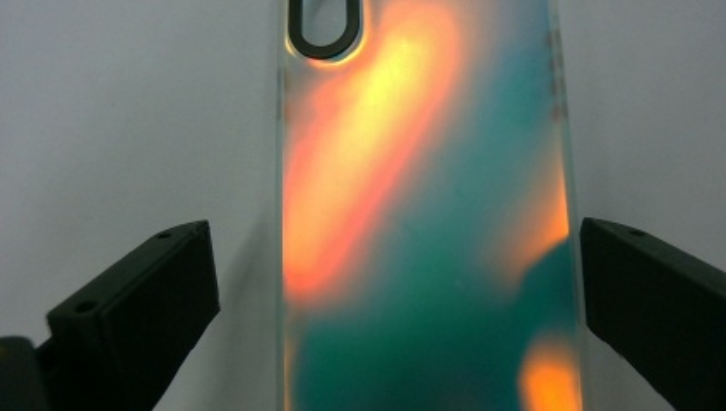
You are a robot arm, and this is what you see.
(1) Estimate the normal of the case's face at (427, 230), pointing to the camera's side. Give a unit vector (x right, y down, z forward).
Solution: (-0.10, -0.10, -0.99)
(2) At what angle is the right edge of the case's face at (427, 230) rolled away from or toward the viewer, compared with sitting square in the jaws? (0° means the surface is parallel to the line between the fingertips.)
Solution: 6° toward.
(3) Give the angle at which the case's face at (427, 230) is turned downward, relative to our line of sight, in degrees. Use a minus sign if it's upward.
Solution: -2
